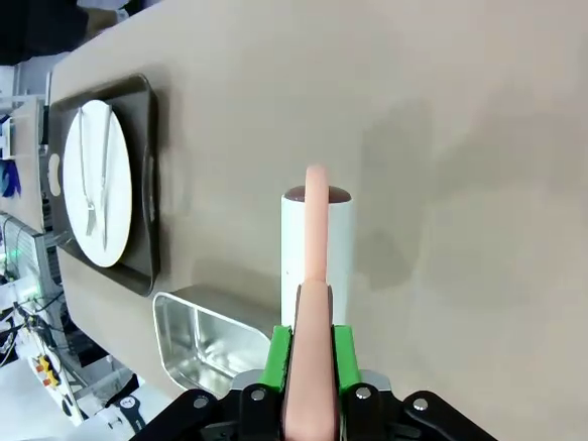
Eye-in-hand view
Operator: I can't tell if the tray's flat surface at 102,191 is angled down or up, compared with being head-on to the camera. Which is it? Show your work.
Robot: Normal (right, down, forward): [-0.57, 0.18, -0.80]
Result: Down
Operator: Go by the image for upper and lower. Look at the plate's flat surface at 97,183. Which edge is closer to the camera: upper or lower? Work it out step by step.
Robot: Normal (right, down, forward): [-0.57, 0.19, -0.80]
Result: Upper
